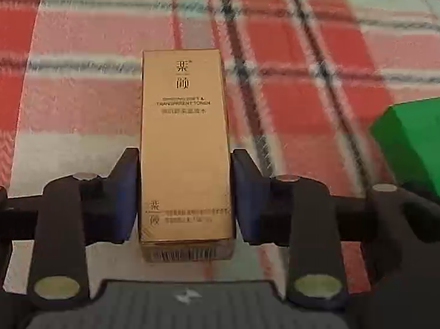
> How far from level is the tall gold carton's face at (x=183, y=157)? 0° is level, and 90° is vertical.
10°.
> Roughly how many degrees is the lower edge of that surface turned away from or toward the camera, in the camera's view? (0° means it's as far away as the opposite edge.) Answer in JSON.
{"direction": "toward", "degrees": 24}
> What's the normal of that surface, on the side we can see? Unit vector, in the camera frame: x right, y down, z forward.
x=0.08, y=-0.39, z=-0.92
